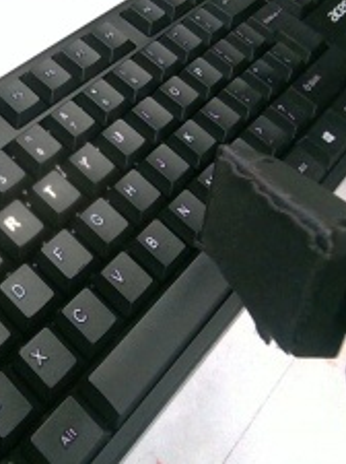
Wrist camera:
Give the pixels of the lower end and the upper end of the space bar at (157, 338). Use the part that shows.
(94, 410) and (220, 266)
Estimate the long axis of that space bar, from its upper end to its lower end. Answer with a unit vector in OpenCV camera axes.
x=-0.56, y=0.59, z=-0.58
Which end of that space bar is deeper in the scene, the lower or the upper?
upper
